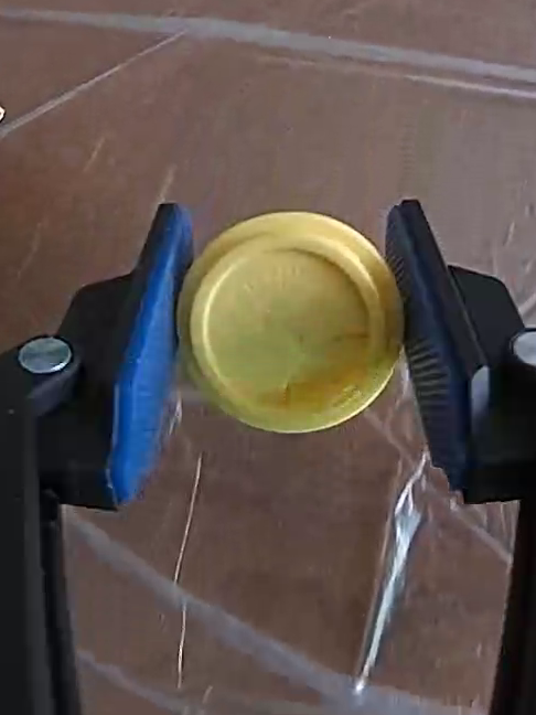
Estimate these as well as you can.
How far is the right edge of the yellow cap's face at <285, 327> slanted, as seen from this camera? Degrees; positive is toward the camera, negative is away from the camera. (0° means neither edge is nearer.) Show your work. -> Normal (right, down, forward): x=-0.10, y=0.19, z=-0.98
Result: 5
